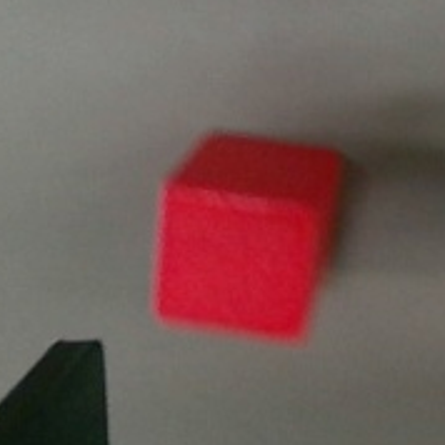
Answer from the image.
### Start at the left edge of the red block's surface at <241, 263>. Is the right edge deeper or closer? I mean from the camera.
Closer.

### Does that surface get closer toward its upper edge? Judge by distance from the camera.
Yes.

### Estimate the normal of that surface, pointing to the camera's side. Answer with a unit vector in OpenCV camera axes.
x=-0.27, y=0.44, z=-0.86

